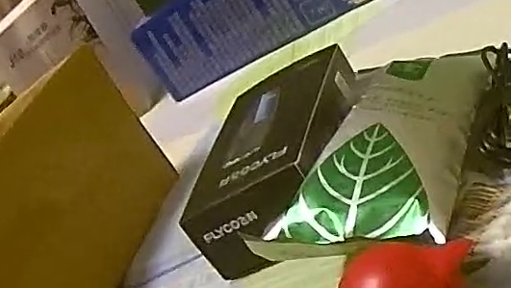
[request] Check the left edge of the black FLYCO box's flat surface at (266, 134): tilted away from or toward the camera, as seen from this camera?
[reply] Away from the camera
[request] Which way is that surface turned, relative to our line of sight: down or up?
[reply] Up
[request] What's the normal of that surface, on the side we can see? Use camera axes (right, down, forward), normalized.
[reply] [-0.58, -0.74, -0.36]
